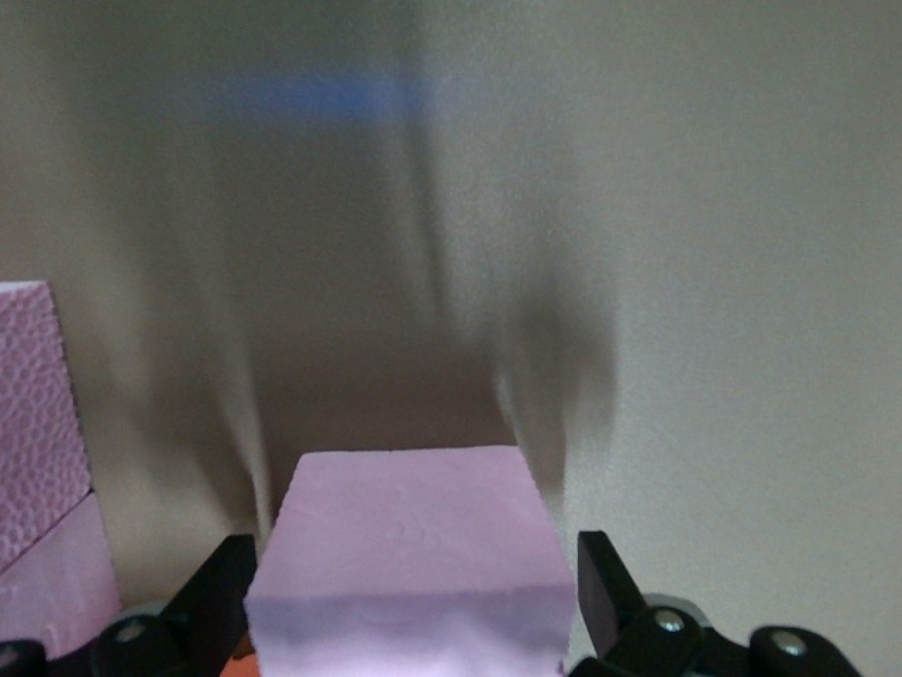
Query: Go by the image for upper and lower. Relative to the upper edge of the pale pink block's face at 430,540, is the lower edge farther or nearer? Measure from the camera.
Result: nearer
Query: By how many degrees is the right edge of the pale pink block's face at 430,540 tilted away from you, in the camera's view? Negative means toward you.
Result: -2
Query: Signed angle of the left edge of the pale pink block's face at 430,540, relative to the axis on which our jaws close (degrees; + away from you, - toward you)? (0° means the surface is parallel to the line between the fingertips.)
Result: -1
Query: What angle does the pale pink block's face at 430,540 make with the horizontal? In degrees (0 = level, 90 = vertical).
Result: 87 degrees
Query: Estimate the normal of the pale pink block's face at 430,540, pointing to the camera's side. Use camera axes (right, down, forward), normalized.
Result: (0.00, -0.95, -0.30)
